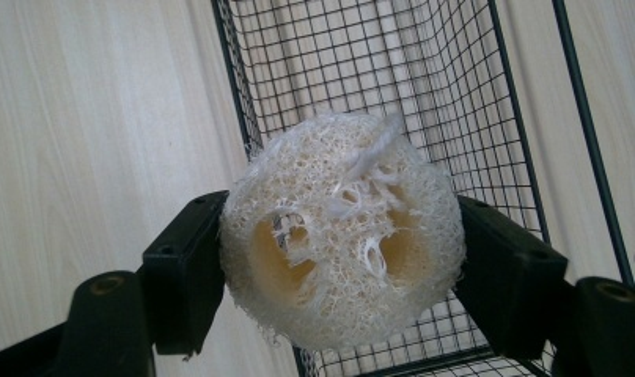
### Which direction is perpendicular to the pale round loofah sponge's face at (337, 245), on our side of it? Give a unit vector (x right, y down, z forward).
(0.02, 0.21, -0.98)

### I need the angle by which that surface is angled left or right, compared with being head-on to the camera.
5 degrees right

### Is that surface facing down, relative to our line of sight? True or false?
True

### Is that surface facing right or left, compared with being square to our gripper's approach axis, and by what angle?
2 degrees left

